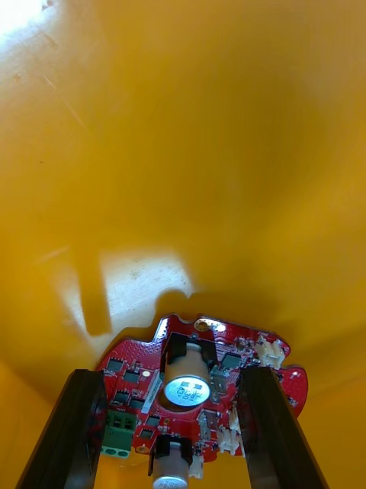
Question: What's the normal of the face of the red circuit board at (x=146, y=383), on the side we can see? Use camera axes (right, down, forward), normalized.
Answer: [0.05, 0.42, -0.91]

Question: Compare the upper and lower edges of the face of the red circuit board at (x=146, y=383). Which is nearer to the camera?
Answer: upper

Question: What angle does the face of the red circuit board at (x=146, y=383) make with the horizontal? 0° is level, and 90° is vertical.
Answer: 8 degrees

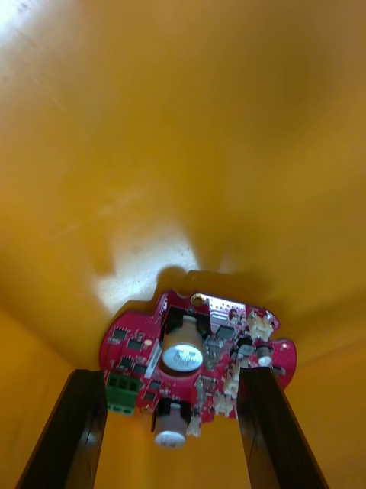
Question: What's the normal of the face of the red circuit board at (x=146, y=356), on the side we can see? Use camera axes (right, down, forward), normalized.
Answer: [-0.05, 0.52, -0.85]

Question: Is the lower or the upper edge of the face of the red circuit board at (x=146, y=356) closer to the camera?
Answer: upper

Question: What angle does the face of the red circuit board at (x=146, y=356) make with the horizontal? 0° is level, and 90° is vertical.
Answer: 10 degrees

